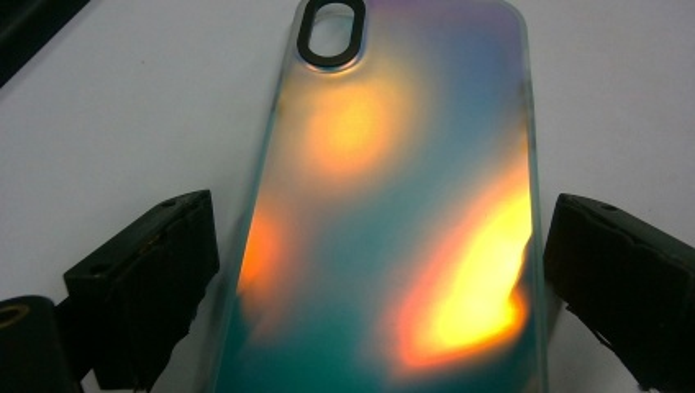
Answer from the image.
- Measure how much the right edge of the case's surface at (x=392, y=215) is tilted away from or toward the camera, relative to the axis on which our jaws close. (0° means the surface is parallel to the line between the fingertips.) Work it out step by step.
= Normal (right, down, forward): [-0.01, -0.32, -0.95]
Line between the fingertips: [1.00, 0.00, 0.00]
Result: 0 deg
